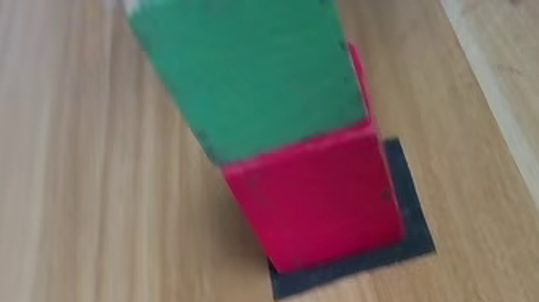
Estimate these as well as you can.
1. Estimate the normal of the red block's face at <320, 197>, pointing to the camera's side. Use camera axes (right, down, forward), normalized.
(0.03, 0.60, -0.80)
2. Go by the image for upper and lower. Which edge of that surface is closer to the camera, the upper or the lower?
The upper edge
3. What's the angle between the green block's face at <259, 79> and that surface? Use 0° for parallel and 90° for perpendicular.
2 deg
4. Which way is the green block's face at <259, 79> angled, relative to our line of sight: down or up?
Down
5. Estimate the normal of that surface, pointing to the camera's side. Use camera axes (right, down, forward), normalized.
(0.05, 0.59, -0.81)
